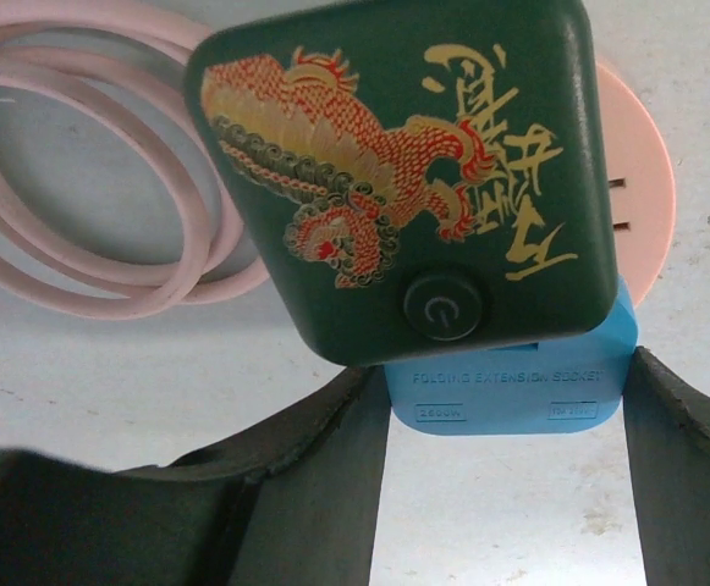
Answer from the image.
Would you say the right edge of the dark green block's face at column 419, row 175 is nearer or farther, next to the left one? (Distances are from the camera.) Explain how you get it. Normal (right, down, forward): (-0.29, 0.53, -0.80)
Result: nearer
